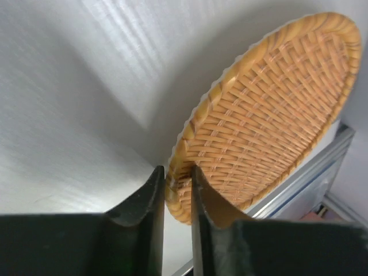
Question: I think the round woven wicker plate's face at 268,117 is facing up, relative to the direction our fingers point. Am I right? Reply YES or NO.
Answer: YES

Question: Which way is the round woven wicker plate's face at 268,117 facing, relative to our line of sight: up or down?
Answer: Down

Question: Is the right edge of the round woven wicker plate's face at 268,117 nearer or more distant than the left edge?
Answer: More distant

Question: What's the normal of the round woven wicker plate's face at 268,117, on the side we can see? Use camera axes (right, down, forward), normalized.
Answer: [0.48, 0.58, -0.66]

